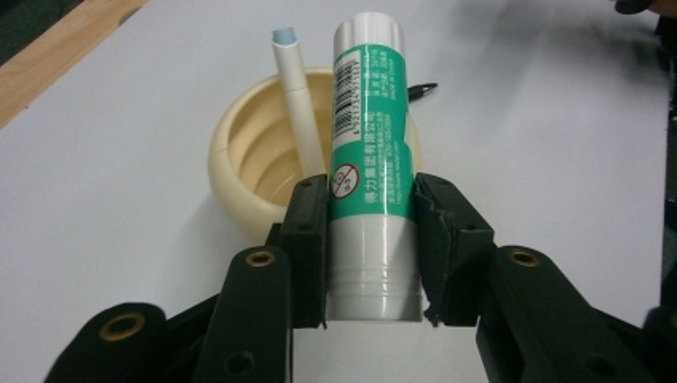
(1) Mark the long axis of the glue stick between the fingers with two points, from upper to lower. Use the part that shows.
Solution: (370, 12) and (376, 320)
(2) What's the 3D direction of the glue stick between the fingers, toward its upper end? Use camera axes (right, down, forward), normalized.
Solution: x=0.01, y=-0.94, z=0.33
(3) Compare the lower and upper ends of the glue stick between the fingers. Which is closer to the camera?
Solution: lower
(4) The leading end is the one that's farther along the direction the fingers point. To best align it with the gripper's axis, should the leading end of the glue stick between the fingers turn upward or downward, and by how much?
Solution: turn it 53 degrees down
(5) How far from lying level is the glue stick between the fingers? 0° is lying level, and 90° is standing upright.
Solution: 8 degrees
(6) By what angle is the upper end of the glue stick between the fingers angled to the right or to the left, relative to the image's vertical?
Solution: 1 degree left
